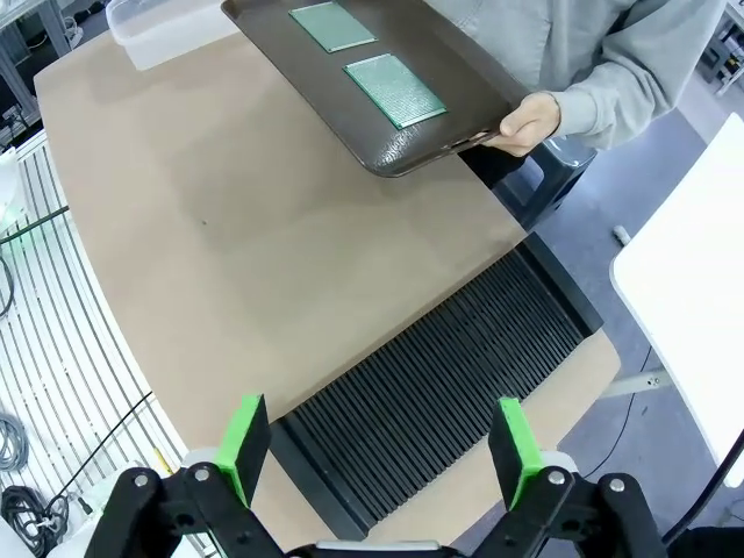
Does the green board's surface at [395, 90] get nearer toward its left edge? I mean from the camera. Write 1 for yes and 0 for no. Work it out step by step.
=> Normal (right, down, forward): (0.16, -0.34, -0.92)
Result: 1
